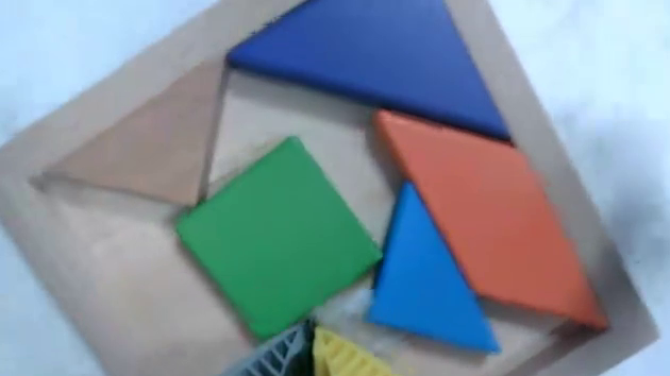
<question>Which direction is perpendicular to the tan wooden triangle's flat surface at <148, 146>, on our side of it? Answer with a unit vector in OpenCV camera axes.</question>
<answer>[0.03, 0.05, -1.00]</answer>
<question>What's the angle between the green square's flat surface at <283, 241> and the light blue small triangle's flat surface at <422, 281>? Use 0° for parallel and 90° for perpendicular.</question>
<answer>4 deg</answer>
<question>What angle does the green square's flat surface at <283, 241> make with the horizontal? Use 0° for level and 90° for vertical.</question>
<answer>3 deg</answer>
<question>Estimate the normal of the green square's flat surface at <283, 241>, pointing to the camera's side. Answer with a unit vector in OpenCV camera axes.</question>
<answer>[-0.02, -0.03, -1.00]</answer>
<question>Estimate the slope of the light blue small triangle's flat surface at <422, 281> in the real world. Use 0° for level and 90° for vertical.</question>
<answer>3 deg</answer>
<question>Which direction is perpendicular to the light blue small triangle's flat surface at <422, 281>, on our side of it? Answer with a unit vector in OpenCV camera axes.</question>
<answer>[0.05, -0.02, -1.00]</answer>
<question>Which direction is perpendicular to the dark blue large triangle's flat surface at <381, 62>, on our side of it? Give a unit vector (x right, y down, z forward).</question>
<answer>[0.02, -0.06, -1.00]</answer>
